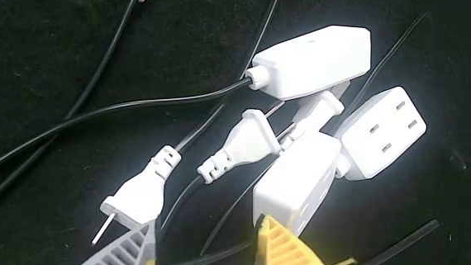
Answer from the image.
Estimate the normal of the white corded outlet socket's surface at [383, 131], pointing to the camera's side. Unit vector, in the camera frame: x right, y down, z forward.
(0.35, -0.10, -0.93)
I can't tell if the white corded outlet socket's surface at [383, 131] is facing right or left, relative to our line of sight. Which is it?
Right
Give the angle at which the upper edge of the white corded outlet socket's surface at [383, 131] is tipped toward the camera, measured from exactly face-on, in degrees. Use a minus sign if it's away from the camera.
-7
